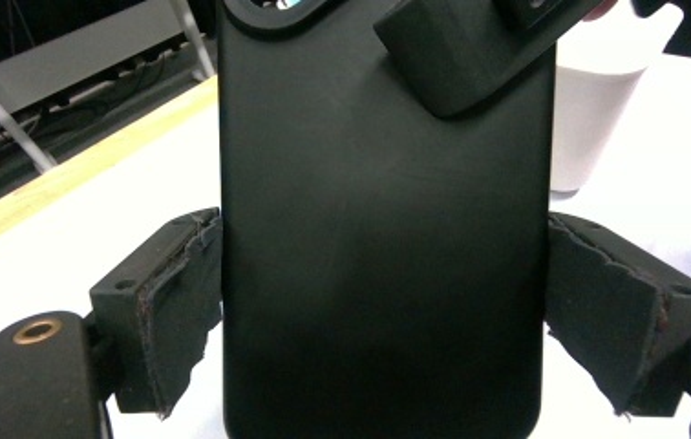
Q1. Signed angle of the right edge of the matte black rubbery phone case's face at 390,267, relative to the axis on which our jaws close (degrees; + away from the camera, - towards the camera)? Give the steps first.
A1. Normal (right, down, forward): [-0.02, 0.12, -0.99]
Line between the fingertips: [1.00, 0.01, 0.01]
Result: -2

